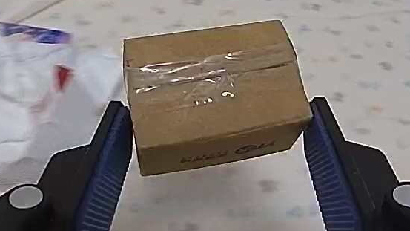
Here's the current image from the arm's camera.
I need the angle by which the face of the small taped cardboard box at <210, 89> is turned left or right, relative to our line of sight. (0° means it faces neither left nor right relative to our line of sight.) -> 5 degrees right.
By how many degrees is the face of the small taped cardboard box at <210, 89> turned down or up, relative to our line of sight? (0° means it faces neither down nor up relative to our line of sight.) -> 22 degrees up.
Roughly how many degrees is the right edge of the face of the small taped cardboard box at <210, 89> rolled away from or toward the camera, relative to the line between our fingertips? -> 4 degrees away from the camera.
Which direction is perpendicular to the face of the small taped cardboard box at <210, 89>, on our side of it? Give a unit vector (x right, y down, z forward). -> x=0.07, y=-0.33, z=-0.94
